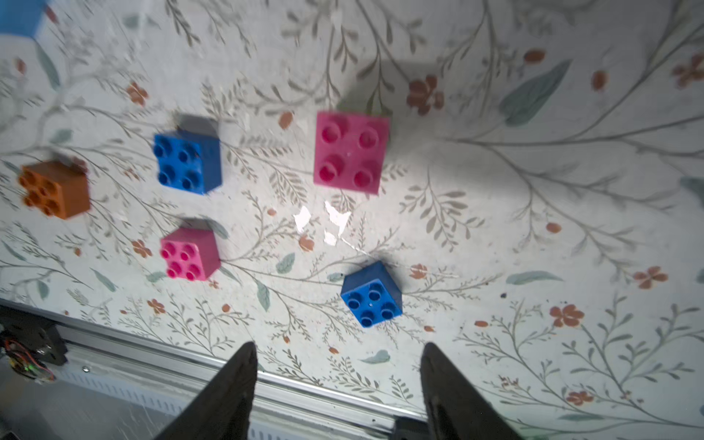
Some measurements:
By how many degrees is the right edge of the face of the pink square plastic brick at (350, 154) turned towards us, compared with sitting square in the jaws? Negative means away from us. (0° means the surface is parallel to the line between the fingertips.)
9
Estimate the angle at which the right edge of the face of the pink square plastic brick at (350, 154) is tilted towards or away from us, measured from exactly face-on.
8° towards us
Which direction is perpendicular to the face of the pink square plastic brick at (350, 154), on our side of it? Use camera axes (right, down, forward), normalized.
x=-0.13, y=0.37, z=-0.92
